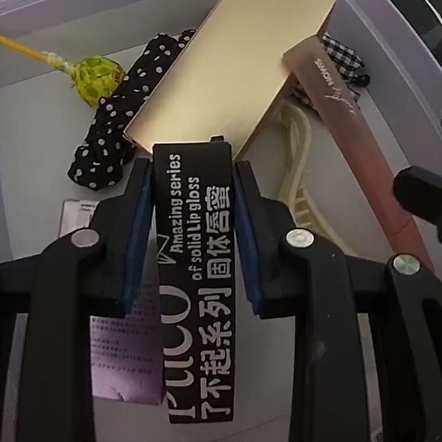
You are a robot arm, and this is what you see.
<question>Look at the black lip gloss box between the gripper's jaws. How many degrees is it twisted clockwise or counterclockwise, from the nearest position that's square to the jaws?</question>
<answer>Counterclockwise by 2 degrees</answer>
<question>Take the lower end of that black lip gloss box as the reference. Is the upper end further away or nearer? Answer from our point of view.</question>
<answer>Nearer</answer>
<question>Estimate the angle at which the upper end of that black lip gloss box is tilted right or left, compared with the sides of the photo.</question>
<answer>Left by 2 degrees</answer>
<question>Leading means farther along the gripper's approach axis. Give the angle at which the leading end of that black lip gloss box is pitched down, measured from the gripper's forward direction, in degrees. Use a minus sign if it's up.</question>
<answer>-61</answer>
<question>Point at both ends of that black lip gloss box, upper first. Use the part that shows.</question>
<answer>(192, 141) and (202, 422)</answer>
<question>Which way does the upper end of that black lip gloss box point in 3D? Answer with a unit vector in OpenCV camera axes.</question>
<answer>[-0.04, -0.99, -0.16]</answer>
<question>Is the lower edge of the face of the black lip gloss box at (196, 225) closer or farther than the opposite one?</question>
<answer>Farther</answer>
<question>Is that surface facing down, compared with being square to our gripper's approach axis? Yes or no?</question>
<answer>No</answer>
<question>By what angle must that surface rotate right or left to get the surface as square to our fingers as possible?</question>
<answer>Turn it right by 2 degrees</answer>
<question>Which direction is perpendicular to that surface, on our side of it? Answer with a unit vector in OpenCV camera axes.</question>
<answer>[0.07, 0.20, -0.98]</answer>
